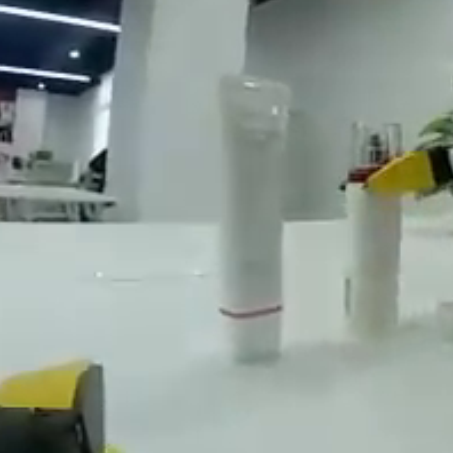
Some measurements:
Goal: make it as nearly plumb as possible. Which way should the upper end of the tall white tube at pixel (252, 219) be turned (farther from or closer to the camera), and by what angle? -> 0 degrees
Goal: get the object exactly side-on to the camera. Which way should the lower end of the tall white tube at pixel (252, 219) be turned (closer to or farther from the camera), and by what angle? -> Turn it closer to the camera by 5 degrees
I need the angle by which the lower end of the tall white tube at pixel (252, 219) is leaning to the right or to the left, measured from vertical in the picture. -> To the left by 1 degree
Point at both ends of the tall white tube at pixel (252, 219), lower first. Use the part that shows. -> (252, 360) and (256, 77)
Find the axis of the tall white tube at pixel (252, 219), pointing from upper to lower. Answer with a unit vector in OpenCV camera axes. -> x=-0.01, y=0.99, z=0.10
